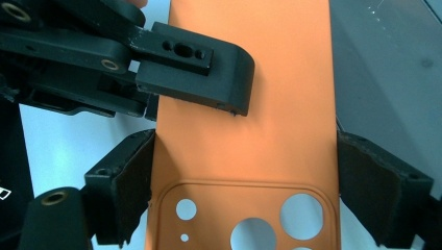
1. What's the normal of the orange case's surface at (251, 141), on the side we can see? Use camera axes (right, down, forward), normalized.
x=0.00, y=-0.12, z=-0.99
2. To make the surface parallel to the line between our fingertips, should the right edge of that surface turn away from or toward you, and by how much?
0 deg.
